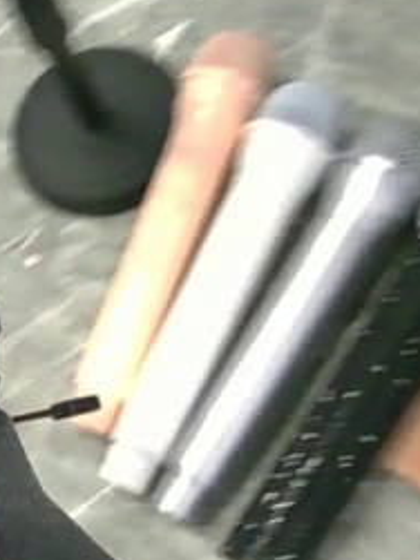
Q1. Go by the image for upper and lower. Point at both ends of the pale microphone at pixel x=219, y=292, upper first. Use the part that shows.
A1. x=319, y=85 and x=122, y=490

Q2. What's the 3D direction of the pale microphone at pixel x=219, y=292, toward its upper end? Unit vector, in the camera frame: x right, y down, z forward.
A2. (0.42, -0.89, 0.19)

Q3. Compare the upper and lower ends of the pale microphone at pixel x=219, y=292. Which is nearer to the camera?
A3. the lower end

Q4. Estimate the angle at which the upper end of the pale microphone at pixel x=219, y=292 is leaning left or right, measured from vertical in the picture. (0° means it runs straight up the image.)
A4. 26 degrees right

